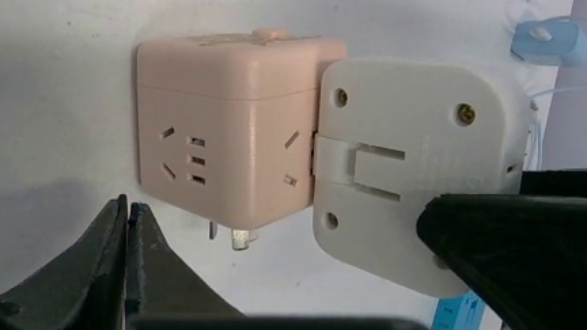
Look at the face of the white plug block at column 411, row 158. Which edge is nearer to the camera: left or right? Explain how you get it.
Normal (right, down, forward): x=-0.61, y=0.18, z=-0.77
Result: the right edge

